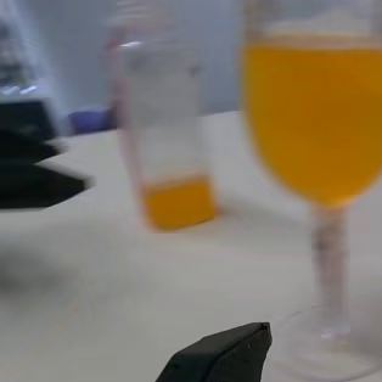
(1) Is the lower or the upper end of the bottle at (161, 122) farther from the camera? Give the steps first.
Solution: Ends: upper (135, 0); lower (183, 227)
Axis, lower to upper (right, down, forward): [-0.14, -0.93, -0.34]
Result: The lower end
